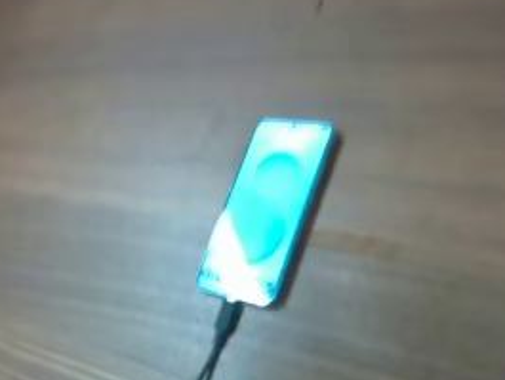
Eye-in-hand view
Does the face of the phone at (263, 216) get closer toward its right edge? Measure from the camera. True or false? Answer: true
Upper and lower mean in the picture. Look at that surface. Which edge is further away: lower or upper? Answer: the upper edge
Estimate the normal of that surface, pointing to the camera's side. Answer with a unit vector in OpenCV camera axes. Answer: (-0.43, -0.47, -0.77)
